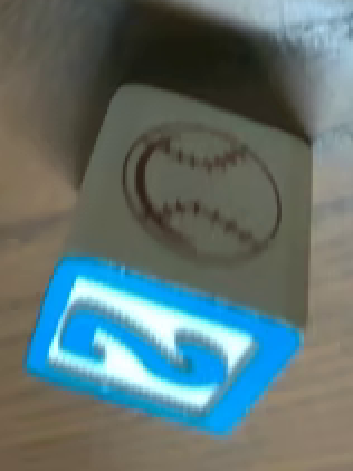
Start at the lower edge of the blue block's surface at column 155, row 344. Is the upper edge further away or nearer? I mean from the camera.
Nearer
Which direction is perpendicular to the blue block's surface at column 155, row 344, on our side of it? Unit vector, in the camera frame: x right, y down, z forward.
[-0.16, 0.76, -0.64]
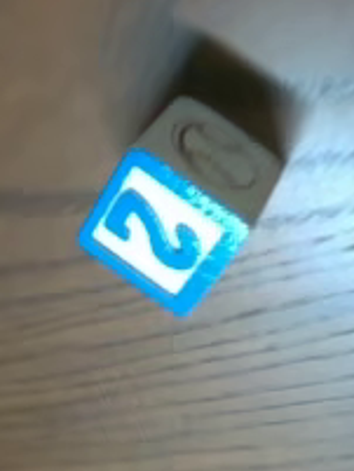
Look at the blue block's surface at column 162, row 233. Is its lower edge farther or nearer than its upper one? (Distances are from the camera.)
Farther
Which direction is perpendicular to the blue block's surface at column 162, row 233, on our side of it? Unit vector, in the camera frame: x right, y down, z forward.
[-0.34, 0.43, -0.83]
